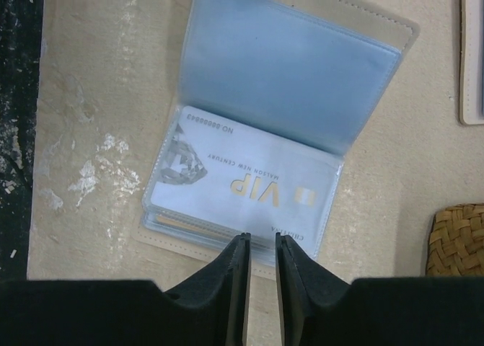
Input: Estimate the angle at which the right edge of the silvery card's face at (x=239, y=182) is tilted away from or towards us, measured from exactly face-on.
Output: away by 3°
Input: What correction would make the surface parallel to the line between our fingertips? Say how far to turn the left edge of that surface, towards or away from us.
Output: turn it away from us by 7°
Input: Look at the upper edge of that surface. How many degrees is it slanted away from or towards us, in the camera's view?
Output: away by 3°
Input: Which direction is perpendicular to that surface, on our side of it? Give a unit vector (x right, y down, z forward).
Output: [0.05, -0.08, -1.00]
